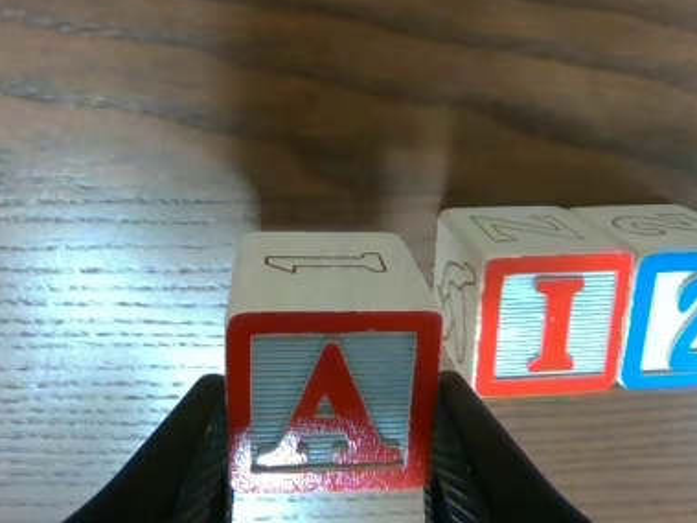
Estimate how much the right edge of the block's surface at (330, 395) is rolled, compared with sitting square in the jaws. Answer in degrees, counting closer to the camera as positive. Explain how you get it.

Normal (right, down, forward): (0.15, 0.30, -0.94)
Line between the fingertips: (1.00, 0.01, 0.04)
Result: -6

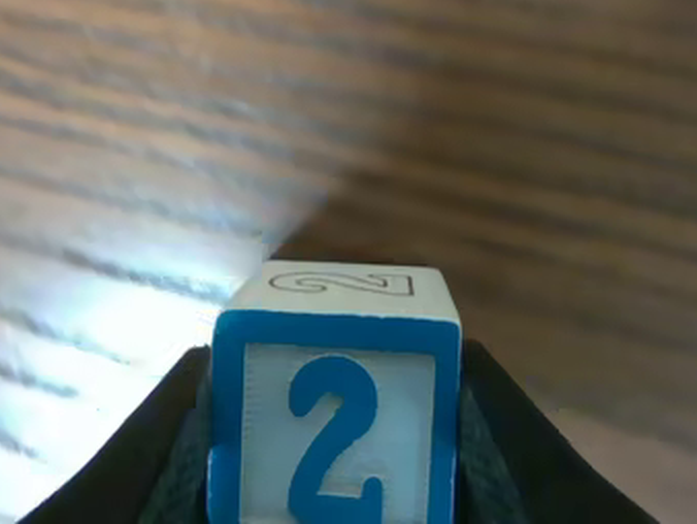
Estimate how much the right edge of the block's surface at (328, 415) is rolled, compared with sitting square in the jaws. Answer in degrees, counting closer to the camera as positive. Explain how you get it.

Normal (right, down, forward): (-0.03, 0.14, -0.99)
Line between the fingertips: (1.00, 0.00, 0.03)
Result: 4

